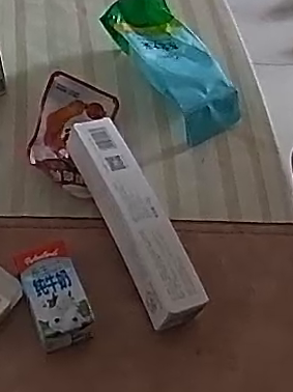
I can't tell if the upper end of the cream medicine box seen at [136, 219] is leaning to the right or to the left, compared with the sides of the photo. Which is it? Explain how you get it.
Ends: upper [79, 120]; lower [185, 321]
Result: to the left
